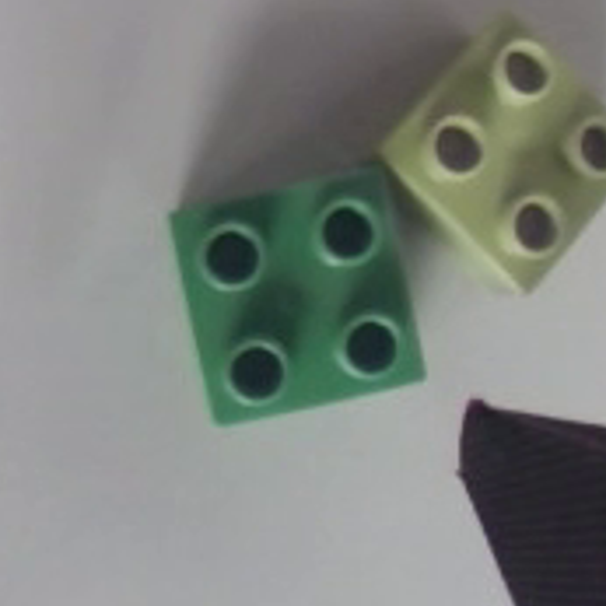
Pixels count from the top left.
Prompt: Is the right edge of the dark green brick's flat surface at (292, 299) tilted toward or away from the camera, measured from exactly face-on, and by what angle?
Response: 5° away from the camera

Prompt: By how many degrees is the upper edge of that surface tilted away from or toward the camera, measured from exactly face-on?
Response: 4° toward the camera

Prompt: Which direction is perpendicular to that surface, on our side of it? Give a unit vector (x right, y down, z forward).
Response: x=0.10, y=0.07, z=-0.99

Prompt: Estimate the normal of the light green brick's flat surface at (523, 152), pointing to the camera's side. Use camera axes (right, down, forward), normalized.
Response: x=0.06, y=0.05, z=-1.00

